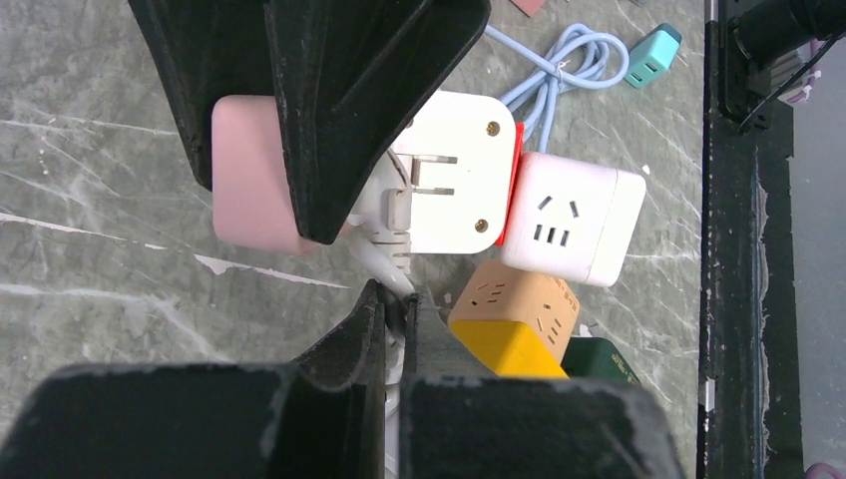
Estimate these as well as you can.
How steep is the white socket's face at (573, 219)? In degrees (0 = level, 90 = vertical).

26°

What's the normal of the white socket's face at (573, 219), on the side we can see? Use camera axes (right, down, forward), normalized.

x=-0.02, y=0.12, z=-0.99

